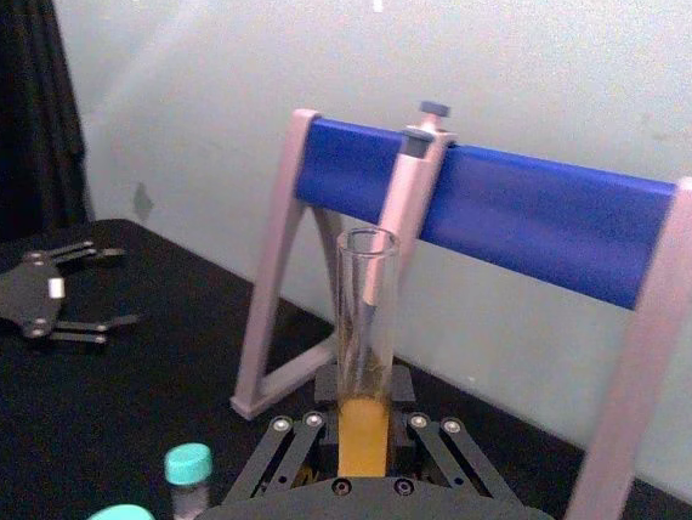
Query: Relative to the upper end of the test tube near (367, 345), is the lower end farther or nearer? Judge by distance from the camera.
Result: Farther.
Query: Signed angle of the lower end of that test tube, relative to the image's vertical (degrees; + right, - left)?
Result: -3
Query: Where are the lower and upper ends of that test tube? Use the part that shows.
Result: (360, 477) and (373, 227)
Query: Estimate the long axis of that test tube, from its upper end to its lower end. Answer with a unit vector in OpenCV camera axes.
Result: x=-0.03, y=0.90, z=0.44
